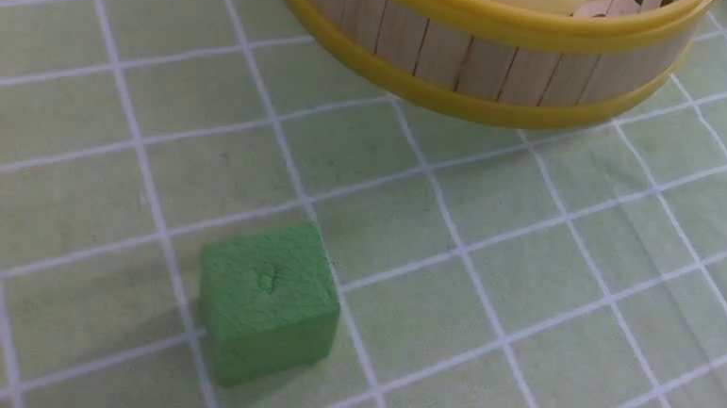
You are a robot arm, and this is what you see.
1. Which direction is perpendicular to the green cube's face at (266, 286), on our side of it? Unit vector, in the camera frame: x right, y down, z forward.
(0.11, -0.53, -0.84)
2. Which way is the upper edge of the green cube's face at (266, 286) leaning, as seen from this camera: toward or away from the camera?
Away
